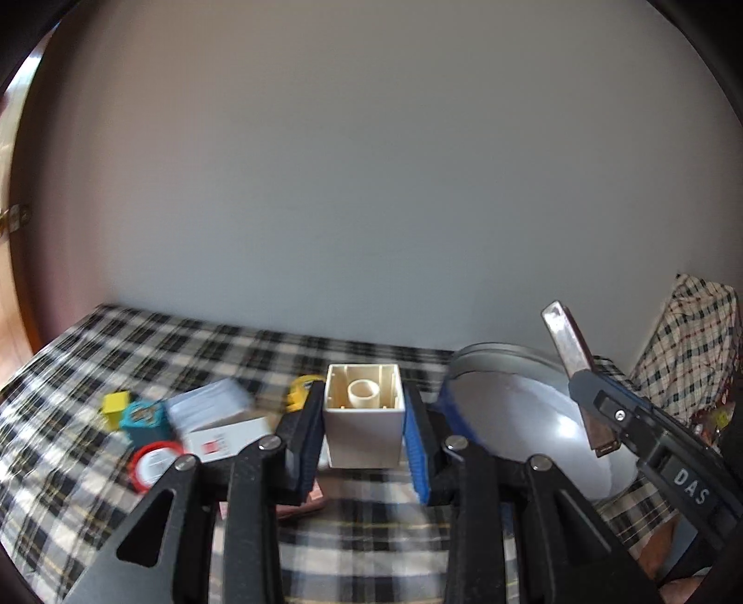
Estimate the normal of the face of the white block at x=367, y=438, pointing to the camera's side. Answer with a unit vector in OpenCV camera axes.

[0.01, 0.37, -0.93]

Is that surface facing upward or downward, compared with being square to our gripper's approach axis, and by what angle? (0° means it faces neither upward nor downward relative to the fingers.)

down by 10 degrees

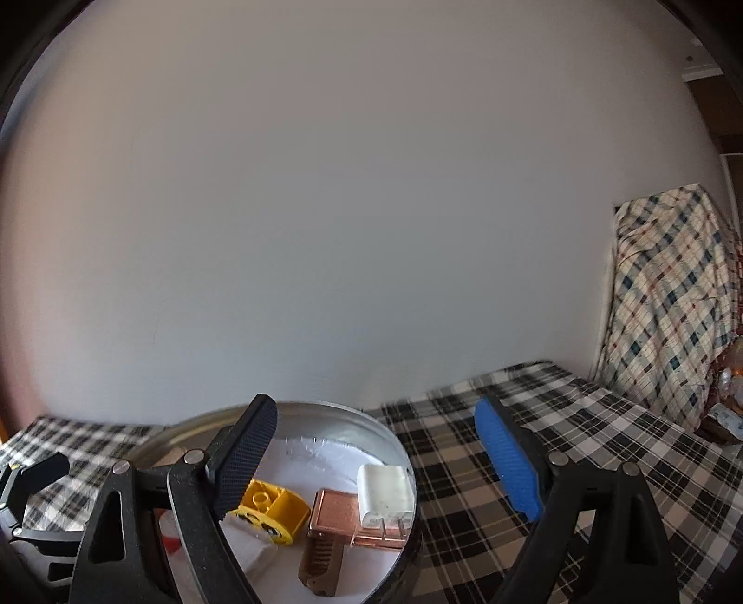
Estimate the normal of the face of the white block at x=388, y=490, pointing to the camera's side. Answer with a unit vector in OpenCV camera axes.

[0.16, -0.97, -0.21]

